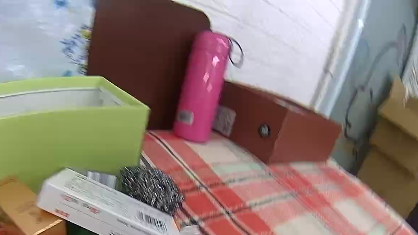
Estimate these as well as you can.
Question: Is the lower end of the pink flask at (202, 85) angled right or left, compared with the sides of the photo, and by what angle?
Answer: left by 12 deg

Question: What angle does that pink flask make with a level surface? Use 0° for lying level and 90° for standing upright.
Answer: 75 deg

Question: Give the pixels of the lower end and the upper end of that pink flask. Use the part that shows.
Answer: (190, 140) and (214, 31)

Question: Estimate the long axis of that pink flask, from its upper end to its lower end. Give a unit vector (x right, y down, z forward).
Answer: (-0.22, 0.97, 0.02)

